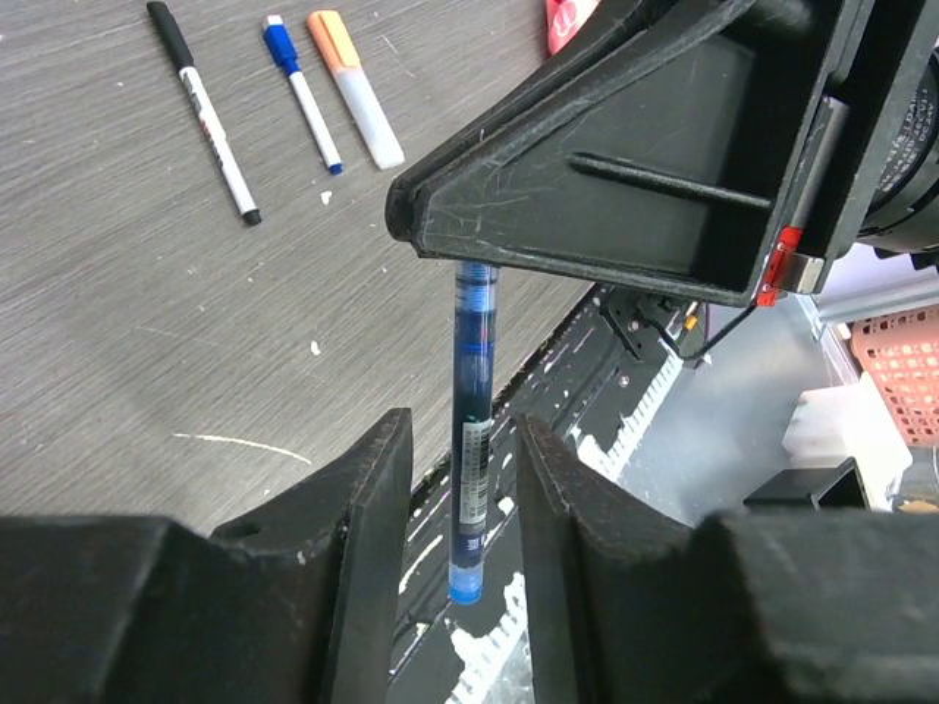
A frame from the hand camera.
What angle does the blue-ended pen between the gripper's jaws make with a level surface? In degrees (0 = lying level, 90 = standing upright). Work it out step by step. Ends: upper [476, 263]; lower [466, 604]
Axis, lower to upper (right, down, forward): (0.03, -0.93, -0.36)
Up: (0.58, -0.19, -0.79)
Result: 28°
